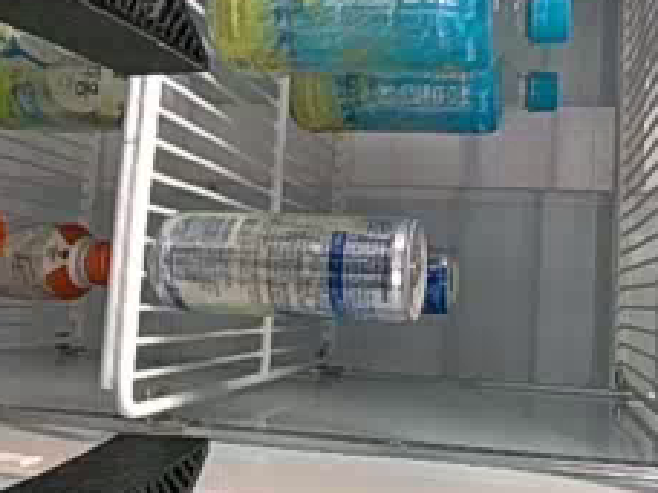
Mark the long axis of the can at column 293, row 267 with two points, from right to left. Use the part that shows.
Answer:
column 426, row 271 and column 149, row 262
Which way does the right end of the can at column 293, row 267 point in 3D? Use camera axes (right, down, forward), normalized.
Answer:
(0.94, 0.03, -0.33)
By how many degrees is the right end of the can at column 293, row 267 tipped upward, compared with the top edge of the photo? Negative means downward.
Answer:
-2
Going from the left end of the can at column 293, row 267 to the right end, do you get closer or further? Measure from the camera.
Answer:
closer
